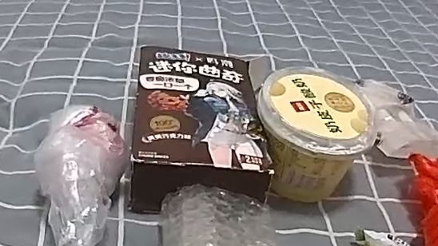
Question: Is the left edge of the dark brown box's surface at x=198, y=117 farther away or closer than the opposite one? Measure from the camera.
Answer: closer

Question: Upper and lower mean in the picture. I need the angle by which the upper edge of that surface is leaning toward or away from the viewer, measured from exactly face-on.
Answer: 55° away

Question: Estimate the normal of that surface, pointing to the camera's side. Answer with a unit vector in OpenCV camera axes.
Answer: x=0.18, y=-0.80, z=-0.57

